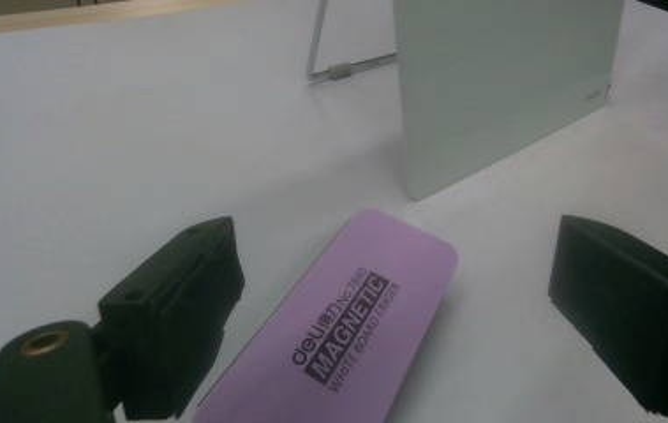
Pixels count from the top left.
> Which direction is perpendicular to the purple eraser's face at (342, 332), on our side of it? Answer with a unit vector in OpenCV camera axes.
[0.05, -0.69, -0.72]
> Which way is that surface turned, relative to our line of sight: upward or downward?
Upward
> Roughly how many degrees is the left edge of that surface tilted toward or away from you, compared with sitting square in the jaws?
5 deg toward me
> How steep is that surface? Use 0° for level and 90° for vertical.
2 deg
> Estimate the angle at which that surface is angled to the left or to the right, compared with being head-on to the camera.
4 deg to the right
